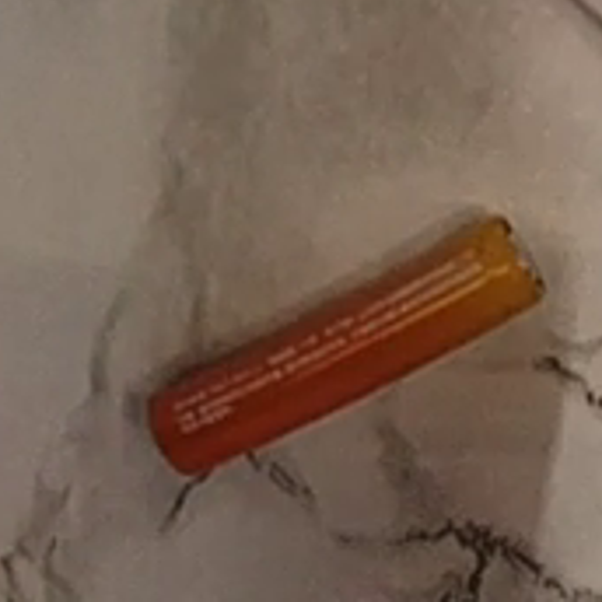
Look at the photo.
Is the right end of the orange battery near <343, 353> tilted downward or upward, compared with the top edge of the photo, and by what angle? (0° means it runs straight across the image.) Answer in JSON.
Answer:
{"direction": "up", "degrees": 27}
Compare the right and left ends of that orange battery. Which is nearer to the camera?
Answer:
The right end.
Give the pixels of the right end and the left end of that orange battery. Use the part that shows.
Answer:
<525, 253> and <157, 443>
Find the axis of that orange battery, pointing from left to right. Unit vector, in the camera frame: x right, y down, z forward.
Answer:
(0.85, -0.46, -0.27)
